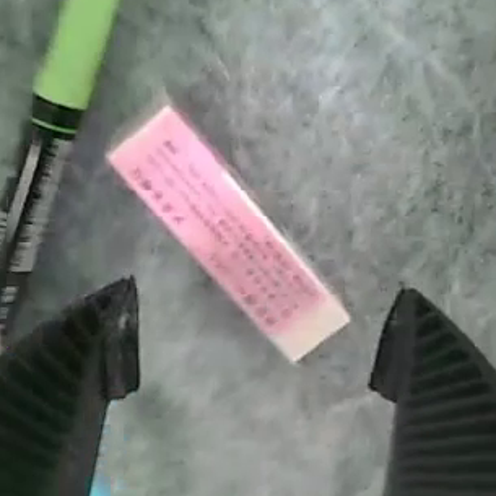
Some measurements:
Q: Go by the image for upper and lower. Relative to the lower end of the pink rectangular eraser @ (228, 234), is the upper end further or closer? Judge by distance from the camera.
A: Closer.
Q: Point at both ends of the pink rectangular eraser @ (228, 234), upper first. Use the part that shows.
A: (136, 128) and (323, 344)
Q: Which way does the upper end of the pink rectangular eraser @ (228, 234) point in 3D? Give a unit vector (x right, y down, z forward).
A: x=-0.61, y=-0.71, z=-0.34
